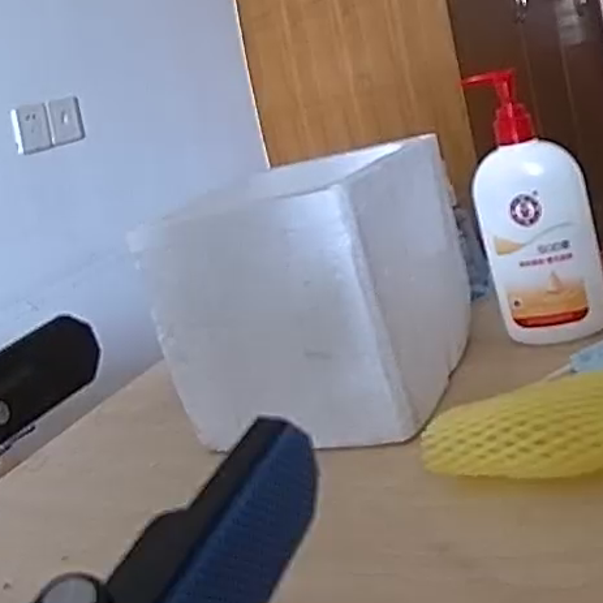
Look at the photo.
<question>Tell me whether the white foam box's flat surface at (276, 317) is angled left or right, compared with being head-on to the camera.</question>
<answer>Left</answer>
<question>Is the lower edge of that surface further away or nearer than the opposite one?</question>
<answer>Further away</answer>
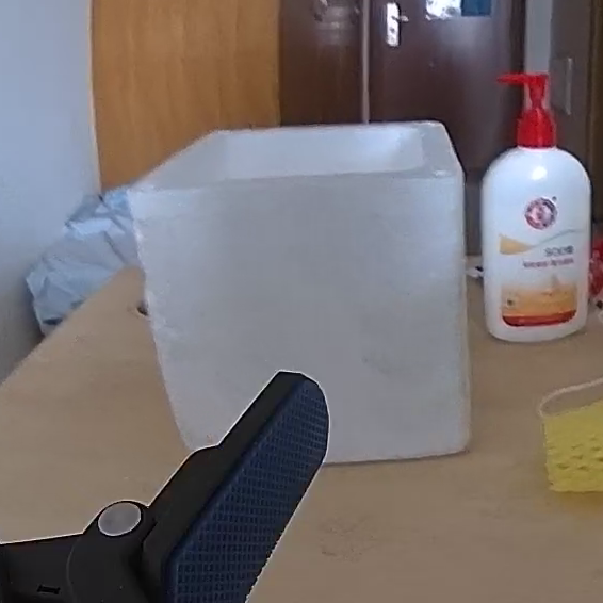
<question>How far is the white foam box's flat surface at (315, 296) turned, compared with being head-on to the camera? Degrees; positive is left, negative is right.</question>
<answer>7</answer>
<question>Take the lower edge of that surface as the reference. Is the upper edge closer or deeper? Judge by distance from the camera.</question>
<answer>Closer</answer>
